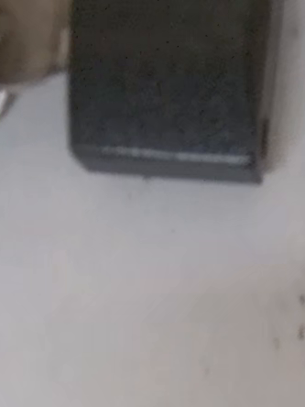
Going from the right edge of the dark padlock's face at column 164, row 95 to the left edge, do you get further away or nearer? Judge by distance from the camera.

Further away

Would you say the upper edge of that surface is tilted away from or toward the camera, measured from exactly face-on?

Away

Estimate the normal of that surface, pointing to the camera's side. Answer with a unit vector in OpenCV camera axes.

(-0.36, -0.20, -0.91)

